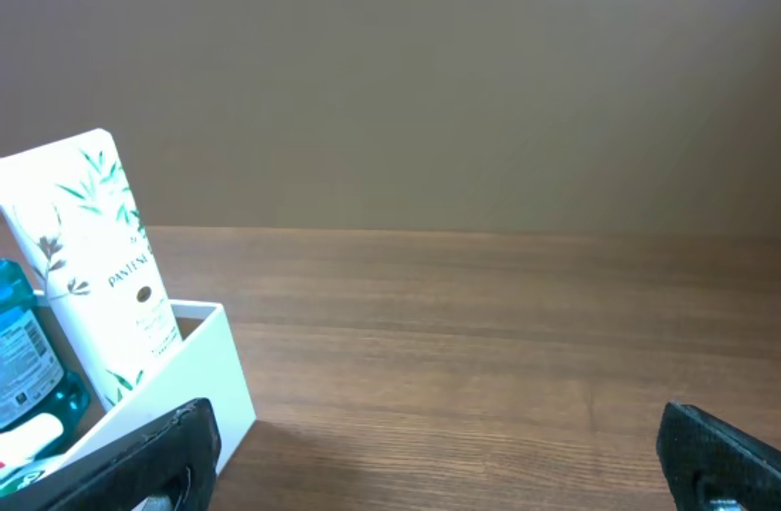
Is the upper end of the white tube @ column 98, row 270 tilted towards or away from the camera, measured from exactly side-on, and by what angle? towards by 16°
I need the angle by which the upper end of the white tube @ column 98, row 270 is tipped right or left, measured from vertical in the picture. left by 20°
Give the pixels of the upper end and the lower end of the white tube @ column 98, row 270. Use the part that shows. column 48, row 133 and column 144, row 395
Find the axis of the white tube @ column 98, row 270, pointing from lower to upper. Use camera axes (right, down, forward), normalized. x=-0.11, y=-0.93, z=-0.34
